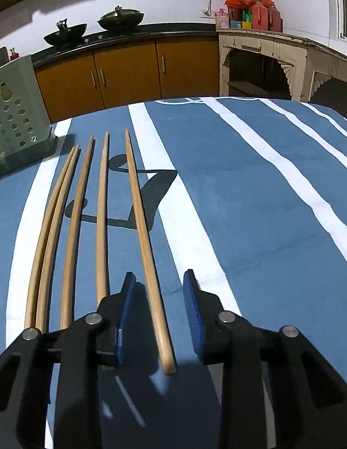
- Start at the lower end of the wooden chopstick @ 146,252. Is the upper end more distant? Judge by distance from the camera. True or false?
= true
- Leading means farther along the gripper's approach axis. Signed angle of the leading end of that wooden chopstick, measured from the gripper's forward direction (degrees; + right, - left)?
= -13
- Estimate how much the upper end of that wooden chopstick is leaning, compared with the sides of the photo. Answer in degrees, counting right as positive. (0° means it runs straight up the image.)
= -10
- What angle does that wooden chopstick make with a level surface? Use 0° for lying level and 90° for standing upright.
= 0 degrees
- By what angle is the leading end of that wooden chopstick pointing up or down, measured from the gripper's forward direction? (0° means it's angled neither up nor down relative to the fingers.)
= 36 degrees up
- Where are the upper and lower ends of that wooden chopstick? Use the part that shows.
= 126,129 and 170,374
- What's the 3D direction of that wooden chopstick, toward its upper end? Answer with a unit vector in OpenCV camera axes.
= [-0.23, -0.76, 0.61]
